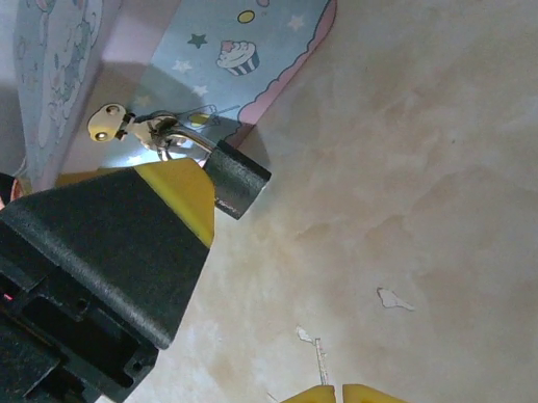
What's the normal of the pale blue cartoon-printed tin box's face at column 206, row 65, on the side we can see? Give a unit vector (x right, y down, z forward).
x=0.36, y=0.81, z=-0.46
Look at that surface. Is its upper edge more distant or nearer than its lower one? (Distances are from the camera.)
Nearer.
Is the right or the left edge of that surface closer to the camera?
Left.
